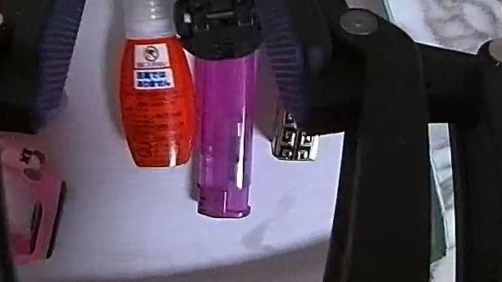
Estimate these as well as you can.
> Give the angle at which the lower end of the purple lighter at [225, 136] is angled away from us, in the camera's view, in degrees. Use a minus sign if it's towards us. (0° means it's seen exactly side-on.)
17
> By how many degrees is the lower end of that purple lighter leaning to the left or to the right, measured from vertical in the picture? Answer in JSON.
{"direction": "left", "degrees": 2}
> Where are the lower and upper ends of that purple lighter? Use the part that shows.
[221, 217] and [227, 53]
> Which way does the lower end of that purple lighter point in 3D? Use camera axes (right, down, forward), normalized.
[-0.01, 0.96, 0.29]
